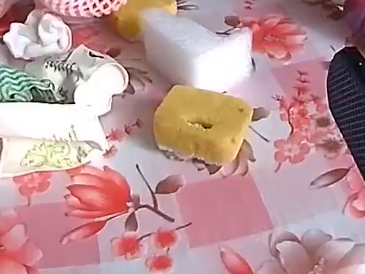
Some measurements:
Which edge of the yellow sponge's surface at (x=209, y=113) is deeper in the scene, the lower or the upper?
The upper edge

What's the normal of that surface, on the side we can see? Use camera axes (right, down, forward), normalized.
(0.02, -0.64, -0.77)

